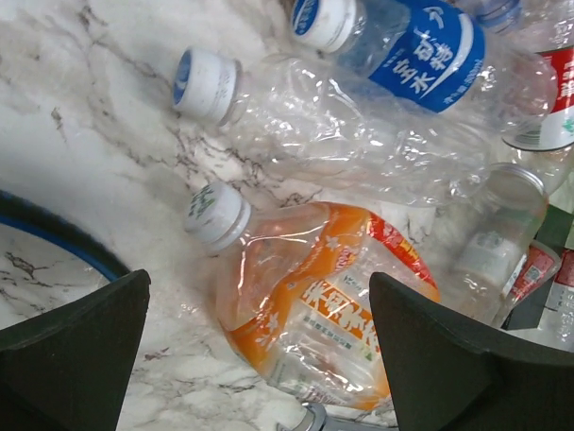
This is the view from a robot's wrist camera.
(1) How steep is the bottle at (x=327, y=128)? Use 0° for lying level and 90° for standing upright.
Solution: 11°
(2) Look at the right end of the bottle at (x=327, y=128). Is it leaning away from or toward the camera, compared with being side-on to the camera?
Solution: away from the camera
